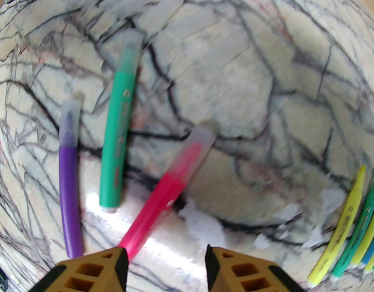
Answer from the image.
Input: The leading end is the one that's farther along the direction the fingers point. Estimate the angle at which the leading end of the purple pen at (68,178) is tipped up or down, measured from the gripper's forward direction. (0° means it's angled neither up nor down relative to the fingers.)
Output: 60 degrees up
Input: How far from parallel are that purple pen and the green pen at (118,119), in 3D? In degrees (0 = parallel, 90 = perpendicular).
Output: 5 degrees
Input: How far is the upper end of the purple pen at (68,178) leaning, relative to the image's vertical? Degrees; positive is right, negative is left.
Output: -2
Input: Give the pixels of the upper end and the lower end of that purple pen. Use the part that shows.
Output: (72,97) and (77,258)
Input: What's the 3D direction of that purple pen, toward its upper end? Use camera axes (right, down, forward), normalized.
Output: [0.01, -1.00, 0.05]
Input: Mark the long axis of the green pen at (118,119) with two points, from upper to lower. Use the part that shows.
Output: (135,29) and (109,212)
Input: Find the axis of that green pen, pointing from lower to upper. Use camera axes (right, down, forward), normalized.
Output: [0.10, -0.99, 0.05]
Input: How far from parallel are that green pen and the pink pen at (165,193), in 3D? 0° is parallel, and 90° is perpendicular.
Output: 27 degrees
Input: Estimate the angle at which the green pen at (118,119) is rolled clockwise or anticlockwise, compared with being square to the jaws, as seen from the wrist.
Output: 8 degrees clockwise
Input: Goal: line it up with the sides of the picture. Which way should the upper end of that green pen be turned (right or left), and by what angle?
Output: turn it 8 degrees left
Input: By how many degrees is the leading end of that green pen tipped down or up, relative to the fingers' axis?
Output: 60 degrees up
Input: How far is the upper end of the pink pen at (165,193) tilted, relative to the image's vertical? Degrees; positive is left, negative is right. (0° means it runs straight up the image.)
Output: -34
